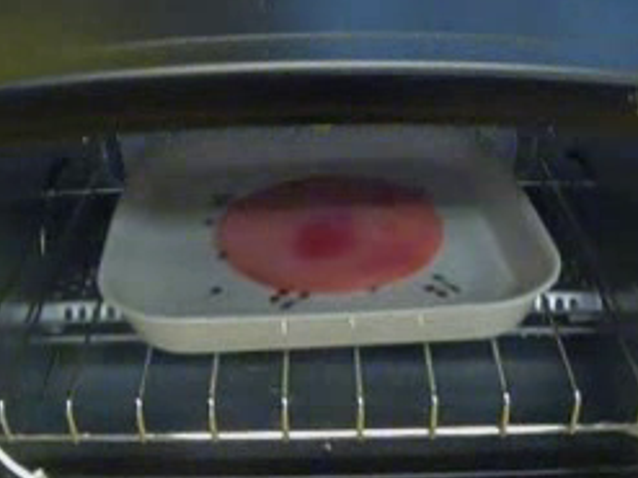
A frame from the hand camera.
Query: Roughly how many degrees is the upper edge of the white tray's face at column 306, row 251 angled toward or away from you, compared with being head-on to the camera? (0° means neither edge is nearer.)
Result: away from me by 56 degrees
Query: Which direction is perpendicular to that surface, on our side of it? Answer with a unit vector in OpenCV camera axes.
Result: [-0.02, -0.84, -0.54]
